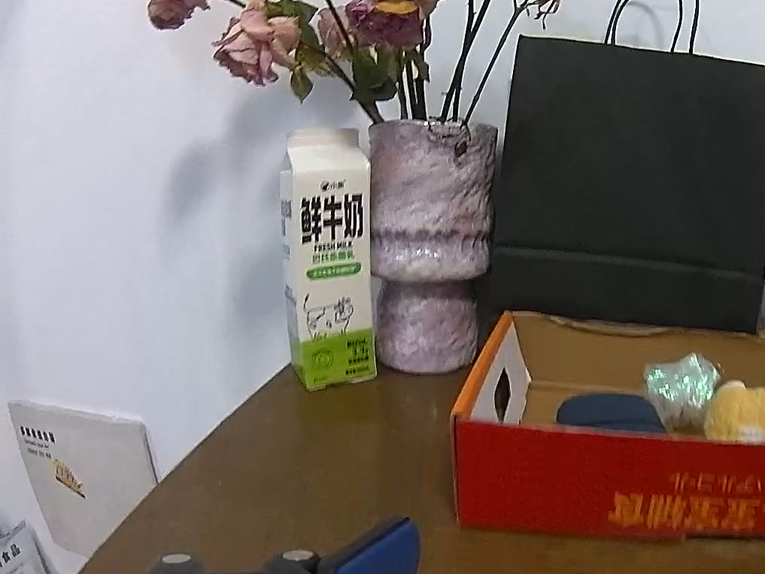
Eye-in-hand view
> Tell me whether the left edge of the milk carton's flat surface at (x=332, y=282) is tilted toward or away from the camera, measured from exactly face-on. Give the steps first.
Normal (right, down, forward): [0.33, 0.18, -0.93]
Result: toward the camera
